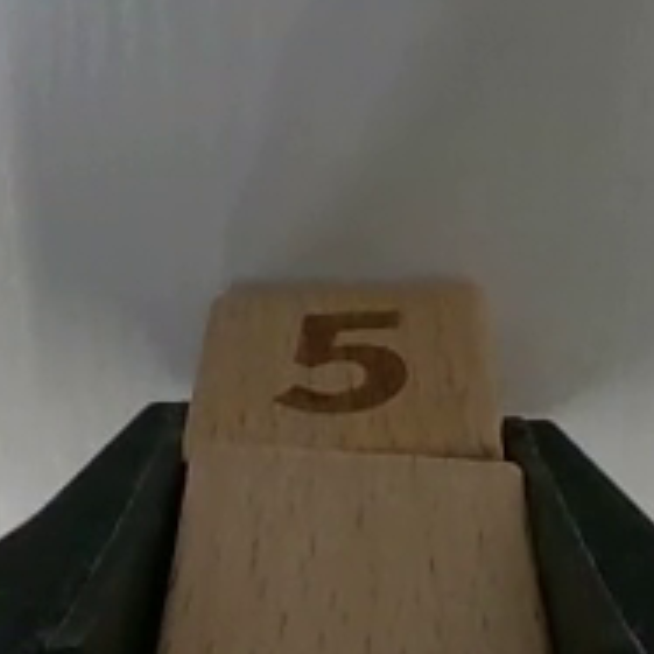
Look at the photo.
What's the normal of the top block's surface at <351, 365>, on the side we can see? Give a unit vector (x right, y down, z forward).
(-0.05, -0.82, -0.56)

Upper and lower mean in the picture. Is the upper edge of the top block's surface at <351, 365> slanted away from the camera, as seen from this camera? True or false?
true

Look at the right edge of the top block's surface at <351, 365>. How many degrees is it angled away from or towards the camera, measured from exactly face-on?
4° towards the camera

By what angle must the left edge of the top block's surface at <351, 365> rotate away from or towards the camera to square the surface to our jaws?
turn it 2° towards the camera

